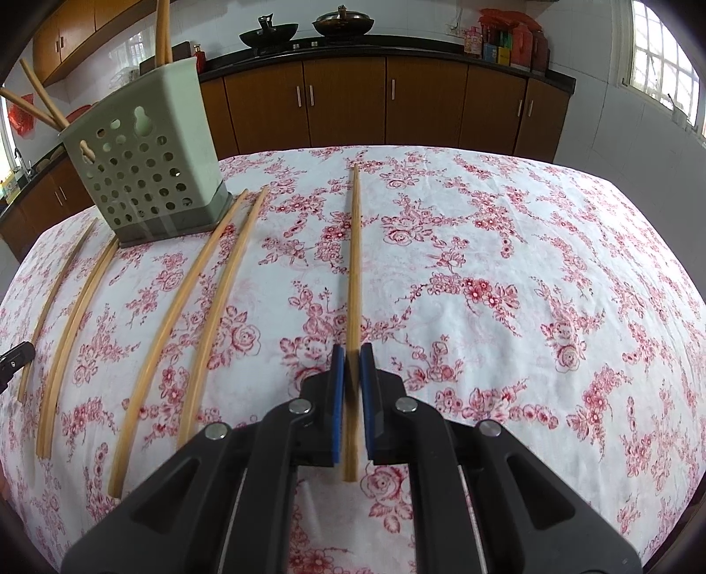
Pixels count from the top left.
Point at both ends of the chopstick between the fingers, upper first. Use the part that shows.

(356, 164) and (350, 482)

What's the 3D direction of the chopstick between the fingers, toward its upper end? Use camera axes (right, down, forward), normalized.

x=0.02, y=-0.76, z=0.65

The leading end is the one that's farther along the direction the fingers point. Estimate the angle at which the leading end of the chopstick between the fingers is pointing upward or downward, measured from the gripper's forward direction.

up by 35 degrees

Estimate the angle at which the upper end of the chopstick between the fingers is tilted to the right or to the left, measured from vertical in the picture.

right by 1 degree

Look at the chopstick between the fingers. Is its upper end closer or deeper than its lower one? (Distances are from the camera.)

deeper

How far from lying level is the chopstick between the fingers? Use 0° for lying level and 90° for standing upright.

1 degree

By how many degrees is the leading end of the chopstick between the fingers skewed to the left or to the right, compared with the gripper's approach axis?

right by 1 degree

